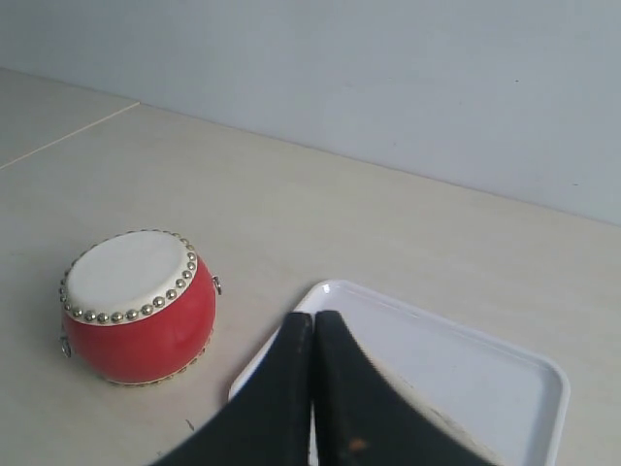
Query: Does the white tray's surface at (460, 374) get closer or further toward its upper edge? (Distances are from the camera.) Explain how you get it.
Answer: Normal (right, down, forward): x=-0.07, y=-0.78, z=-0.62
Result: Further
